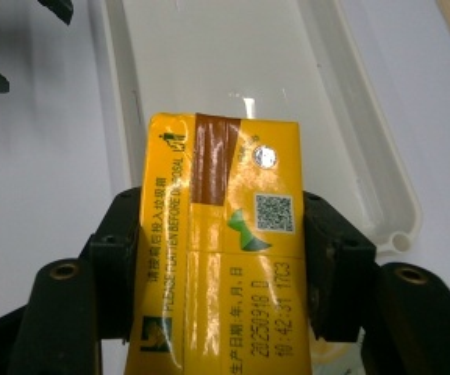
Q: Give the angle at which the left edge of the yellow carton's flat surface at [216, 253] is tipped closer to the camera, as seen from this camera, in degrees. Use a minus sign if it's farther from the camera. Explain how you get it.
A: Normal (right, down, forward): (0.13, -0.32, -0.94)
Result: 6
